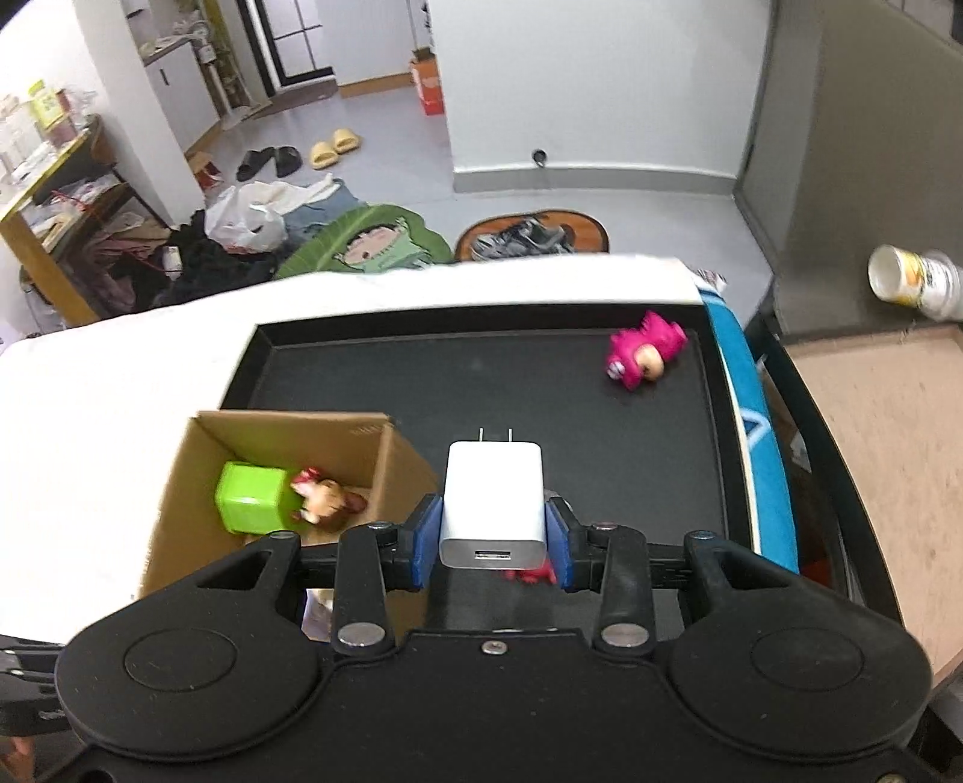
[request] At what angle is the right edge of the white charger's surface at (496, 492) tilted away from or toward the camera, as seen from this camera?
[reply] toward the camera by 1°
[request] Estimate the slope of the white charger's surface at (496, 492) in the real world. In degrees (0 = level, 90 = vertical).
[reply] 14°
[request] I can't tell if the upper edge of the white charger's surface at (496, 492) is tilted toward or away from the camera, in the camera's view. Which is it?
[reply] away from the camera
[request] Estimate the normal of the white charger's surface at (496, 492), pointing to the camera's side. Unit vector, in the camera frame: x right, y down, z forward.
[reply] (-0.04, -0.73, -0.69)
